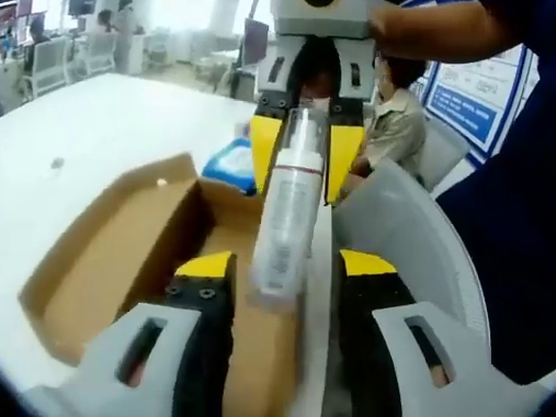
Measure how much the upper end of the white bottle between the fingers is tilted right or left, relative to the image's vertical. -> 12 deg right
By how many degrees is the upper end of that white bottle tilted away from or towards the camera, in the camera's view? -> 12 deg away from the camera
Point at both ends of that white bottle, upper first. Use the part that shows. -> (310, 108) and (269, 307)
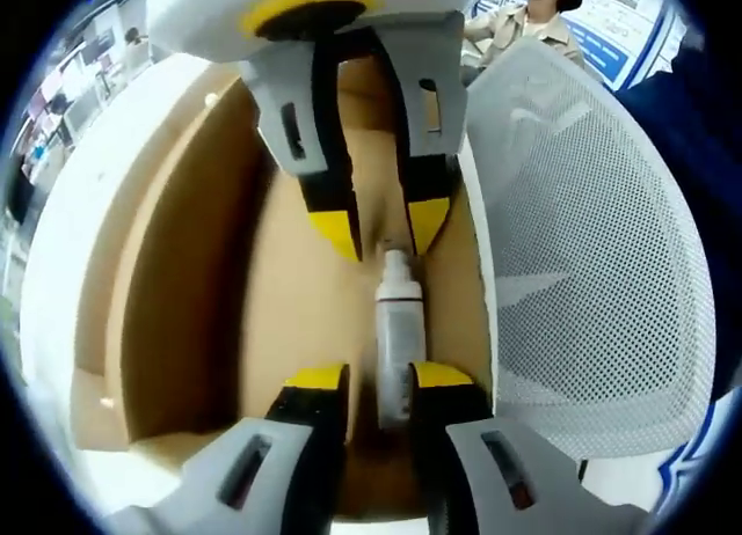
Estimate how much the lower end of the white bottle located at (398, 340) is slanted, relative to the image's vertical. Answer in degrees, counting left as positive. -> 2
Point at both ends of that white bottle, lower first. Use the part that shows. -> (393, 431) and (400, 248)
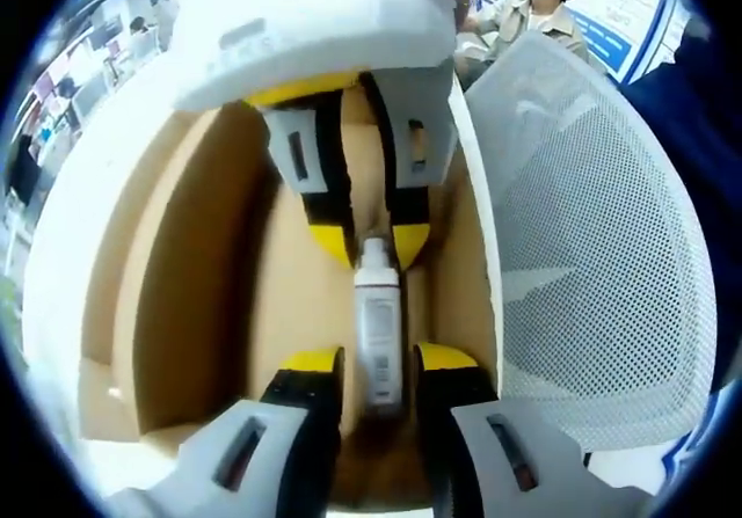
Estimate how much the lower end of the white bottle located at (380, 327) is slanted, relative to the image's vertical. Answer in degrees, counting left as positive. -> -3
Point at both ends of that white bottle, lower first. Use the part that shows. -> (385, 415) and (375, 237)
